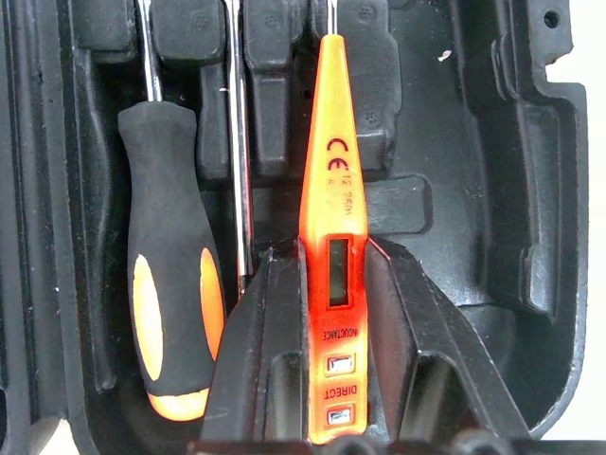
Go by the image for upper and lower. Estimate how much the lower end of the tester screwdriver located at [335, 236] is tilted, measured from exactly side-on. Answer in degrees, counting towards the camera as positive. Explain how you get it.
Ends: lower [339, 443]; upper [331, 33]
Axis, upper to lower (right, down, forward): x=0.02, y=1.00, z=0.02
Result: -4
